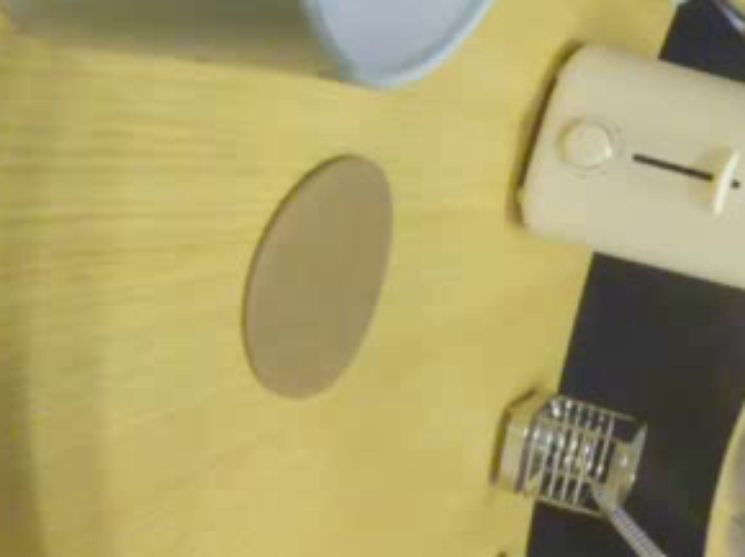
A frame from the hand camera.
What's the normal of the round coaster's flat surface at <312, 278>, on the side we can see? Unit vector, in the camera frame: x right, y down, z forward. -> x=0.85, y=0.25, z=-0.47
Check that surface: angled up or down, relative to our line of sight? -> down
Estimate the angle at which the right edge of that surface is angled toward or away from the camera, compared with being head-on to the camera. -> away by 57 degrees
